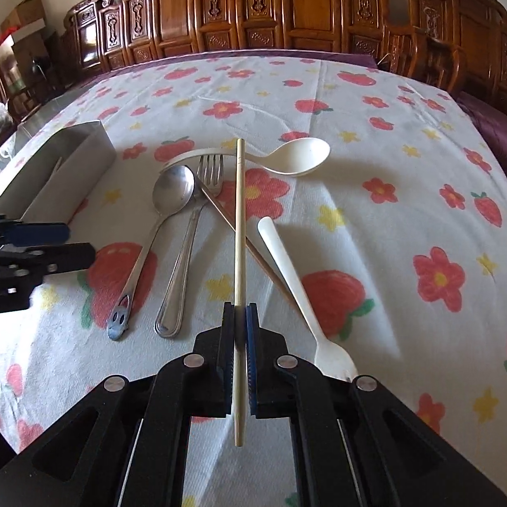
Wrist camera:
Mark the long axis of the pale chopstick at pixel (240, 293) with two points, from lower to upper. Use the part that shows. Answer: (239, 446) and (240, 138)
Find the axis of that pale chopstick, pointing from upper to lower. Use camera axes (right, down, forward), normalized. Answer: x=0.02, y=0.92, z=-0.40
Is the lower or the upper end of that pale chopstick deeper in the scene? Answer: Upper
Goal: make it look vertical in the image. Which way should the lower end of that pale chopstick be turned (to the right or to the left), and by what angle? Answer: 0°
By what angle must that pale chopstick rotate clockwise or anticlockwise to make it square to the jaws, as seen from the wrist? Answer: 0°
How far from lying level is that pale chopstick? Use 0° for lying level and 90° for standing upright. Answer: 8°
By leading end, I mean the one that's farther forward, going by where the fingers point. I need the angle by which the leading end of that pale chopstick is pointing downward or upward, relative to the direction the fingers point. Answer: 50° up
